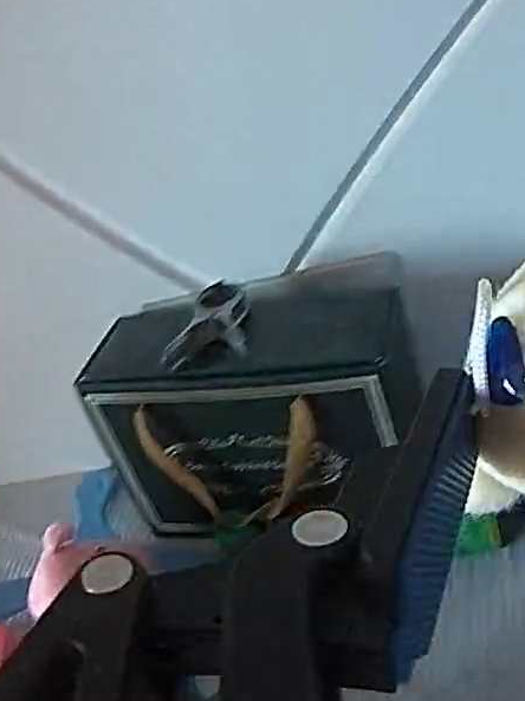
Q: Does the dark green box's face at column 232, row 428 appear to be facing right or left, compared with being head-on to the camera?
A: left
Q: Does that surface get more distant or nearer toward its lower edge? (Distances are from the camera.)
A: more distant
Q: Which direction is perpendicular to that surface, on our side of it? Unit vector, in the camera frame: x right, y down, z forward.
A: [-0.25, 0.56, -0.79]
